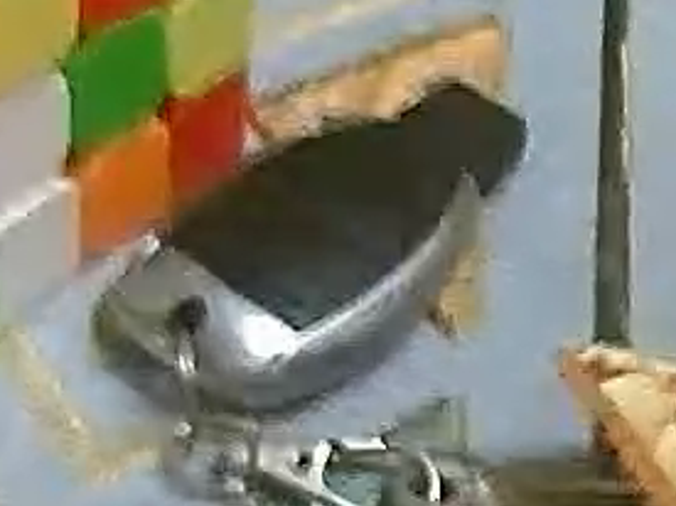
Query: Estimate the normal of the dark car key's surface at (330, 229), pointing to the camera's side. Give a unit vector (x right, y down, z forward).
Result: x=0.16, y=-0.74, z=-0.65
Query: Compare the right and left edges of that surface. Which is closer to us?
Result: the left edge
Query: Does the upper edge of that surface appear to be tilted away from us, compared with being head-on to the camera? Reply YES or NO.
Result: YES
